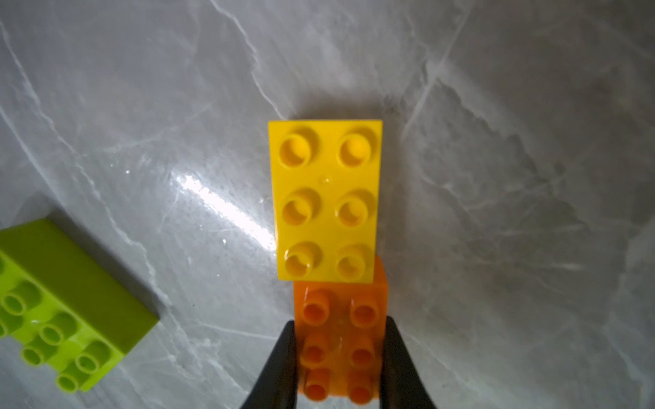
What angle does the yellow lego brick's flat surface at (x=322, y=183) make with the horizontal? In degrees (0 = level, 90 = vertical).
3 deg
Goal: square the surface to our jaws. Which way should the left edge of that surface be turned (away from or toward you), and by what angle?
turn it toward me by 1 deg
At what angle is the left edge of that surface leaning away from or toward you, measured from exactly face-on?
away by 2 deg
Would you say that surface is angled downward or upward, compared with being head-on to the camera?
down
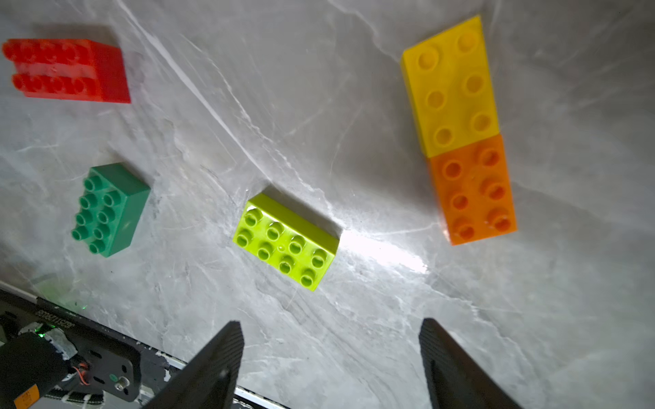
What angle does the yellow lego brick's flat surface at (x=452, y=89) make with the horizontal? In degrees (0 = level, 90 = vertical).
0 deg
